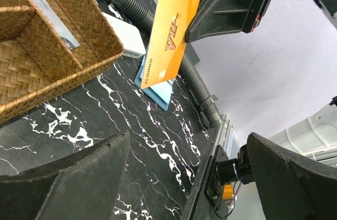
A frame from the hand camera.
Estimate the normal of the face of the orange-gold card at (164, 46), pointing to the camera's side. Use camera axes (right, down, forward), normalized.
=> [0.75, 0.51, -0.43]
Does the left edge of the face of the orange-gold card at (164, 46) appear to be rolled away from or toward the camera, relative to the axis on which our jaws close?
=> toward
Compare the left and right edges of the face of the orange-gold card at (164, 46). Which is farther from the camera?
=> right
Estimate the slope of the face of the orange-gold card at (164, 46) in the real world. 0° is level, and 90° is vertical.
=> 51 deg
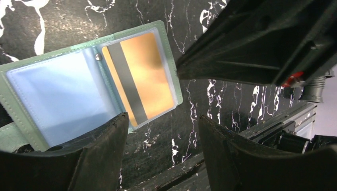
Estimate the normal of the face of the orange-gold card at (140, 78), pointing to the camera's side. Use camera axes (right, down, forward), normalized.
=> [0.55, 0.18, -0.82]
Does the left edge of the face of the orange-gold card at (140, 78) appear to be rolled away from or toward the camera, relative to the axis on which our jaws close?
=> toward
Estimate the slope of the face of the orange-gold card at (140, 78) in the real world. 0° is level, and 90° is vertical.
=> 3 deg
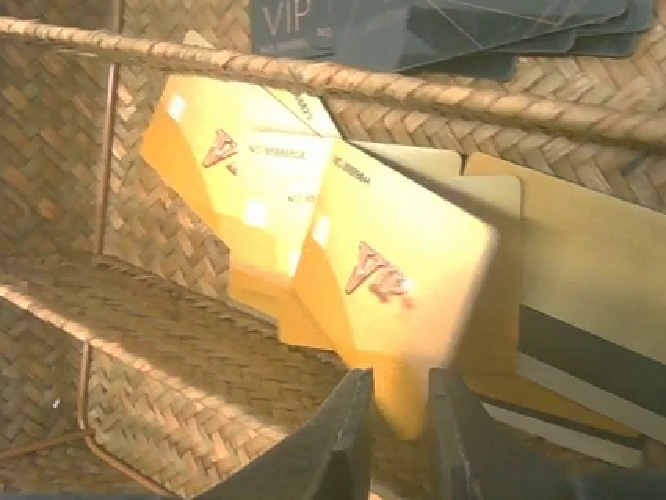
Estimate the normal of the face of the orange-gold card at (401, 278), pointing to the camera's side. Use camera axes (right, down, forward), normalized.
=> [-0.67, -0.17, -0.72]
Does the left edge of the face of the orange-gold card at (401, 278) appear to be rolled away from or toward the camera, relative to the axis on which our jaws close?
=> away
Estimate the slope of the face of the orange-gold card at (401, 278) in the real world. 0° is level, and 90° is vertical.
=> 13 deg
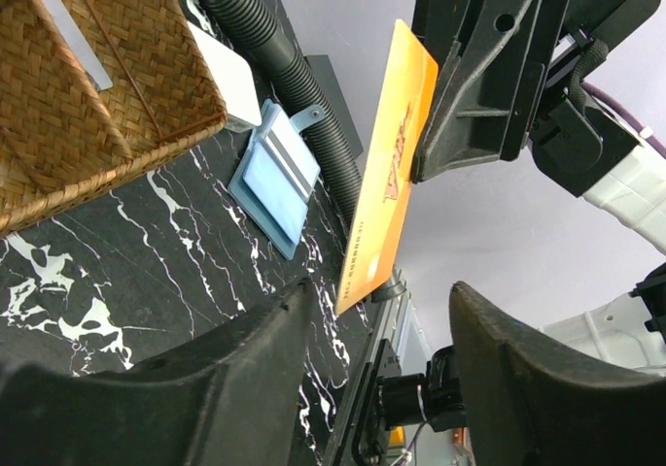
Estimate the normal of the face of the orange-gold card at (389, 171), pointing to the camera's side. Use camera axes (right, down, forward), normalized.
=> [0.88, 0.23, -0.41]
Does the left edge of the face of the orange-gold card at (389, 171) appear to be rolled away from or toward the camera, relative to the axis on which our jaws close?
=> toward
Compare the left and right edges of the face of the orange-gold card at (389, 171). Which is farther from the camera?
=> right
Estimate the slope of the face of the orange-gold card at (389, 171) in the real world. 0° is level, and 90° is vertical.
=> 27 deg
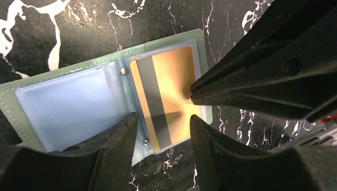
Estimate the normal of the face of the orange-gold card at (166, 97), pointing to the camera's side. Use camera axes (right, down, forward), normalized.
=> [0.46, 0.24, -0.86]
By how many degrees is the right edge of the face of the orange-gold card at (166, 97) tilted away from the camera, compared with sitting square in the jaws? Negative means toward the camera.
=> 26
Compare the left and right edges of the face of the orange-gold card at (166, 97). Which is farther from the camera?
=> right
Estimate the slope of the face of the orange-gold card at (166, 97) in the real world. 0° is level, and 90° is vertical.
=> 3 deg
